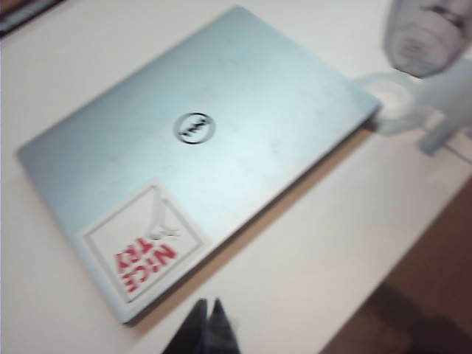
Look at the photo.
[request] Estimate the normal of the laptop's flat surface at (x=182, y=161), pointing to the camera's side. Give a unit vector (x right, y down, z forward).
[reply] [-0.10, -0.45, -0.89]
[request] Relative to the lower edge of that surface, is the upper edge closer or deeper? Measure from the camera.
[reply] deeper
